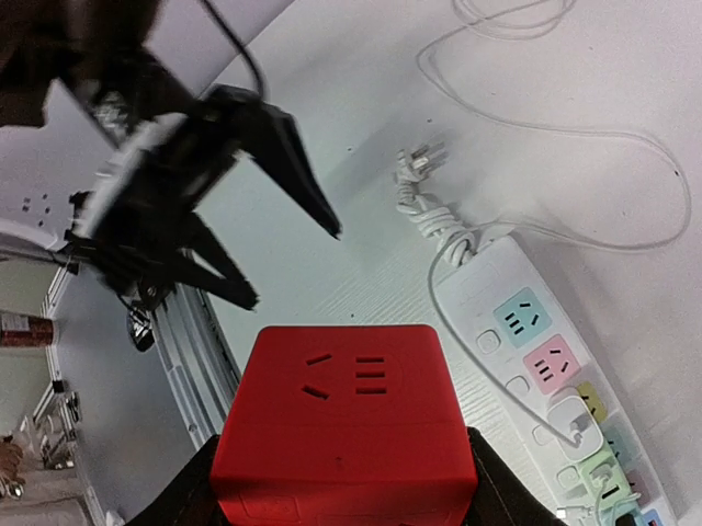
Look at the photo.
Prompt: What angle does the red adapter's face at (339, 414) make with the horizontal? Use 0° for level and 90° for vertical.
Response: 59 degrees.

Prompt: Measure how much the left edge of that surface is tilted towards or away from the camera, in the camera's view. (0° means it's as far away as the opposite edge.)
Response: 1 degree away.

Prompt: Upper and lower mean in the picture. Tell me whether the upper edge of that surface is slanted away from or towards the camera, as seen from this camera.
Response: Away.

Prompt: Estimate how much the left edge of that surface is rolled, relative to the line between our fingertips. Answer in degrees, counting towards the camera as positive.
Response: 0

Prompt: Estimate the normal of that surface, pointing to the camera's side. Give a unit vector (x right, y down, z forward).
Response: x=0.00, y=-0.91, z=-0.41

